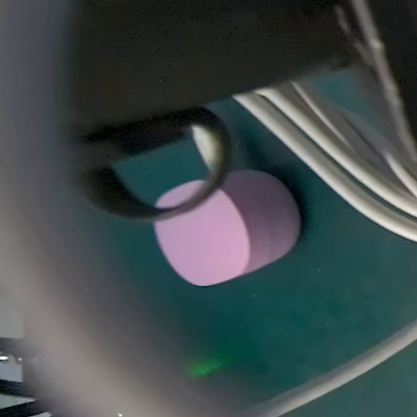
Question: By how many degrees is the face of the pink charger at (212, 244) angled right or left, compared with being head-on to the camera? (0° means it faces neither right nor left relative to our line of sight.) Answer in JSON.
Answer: {"direction": "left", "degrees": 60}

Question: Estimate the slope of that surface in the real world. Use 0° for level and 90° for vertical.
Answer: 5°

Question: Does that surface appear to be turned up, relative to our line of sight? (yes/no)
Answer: no

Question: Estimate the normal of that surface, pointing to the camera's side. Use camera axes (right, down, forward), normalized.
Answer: [-0.85, 0.17, -0.50]

